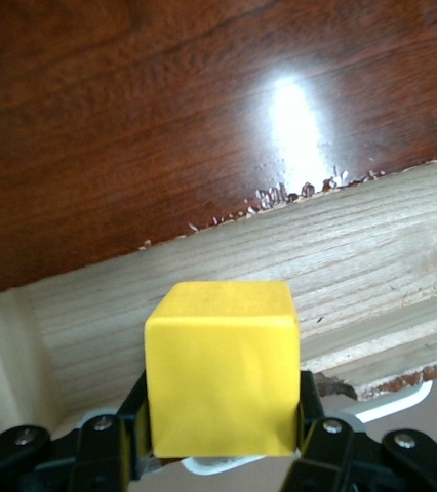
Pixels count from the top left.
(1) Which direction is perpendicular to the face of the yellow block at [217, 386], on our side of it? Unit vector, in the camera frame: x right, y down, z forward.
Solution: (-0.09, 0.08, -0.99)
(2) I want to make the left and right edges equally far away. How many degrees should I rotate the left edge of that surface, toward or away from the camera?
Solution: Turn it 5° toward the camera.
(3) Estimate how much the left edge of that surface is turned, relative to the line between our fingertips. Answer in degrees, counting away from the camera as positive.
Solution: 0
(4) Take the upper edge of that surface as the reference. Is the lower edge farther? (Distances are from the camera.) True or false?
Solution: True.
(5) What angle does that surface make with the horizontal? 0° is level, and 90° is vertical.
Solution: 7°.
